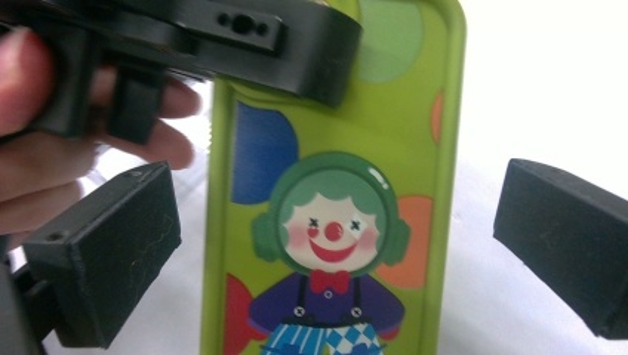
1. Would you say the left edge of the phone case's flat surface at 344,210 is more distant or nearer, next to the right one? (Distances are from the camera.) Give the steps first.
Normal (right, down, forward): [0.09, 0.05, -0.99]
Result: nearer
